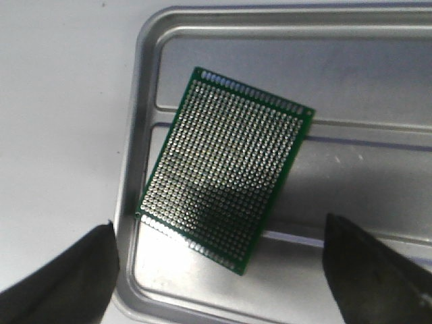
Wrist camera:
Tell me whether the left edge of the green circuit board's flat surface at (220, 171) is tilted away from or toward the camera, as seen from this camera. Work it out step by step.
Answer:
Normal (right, down, forward): x=-0.27, y=-0.04, z=-0.96
Result: away from the camera
